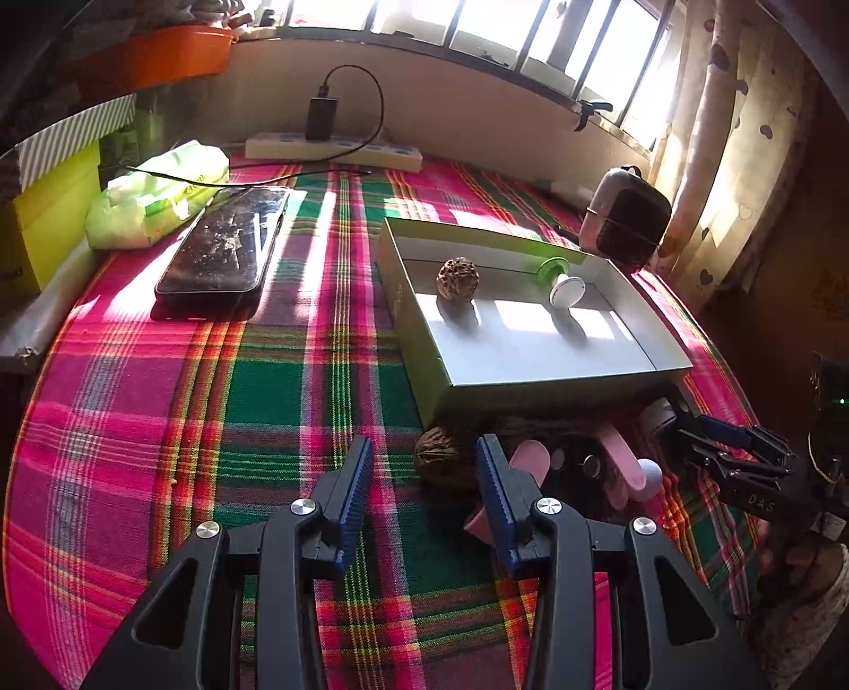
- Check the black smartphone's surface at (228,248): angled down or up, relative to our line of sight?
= Up
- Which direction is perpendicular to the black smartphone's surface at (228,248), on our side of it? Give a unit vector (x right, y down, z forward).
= x=0.27, y=-0.65, z=-0.71
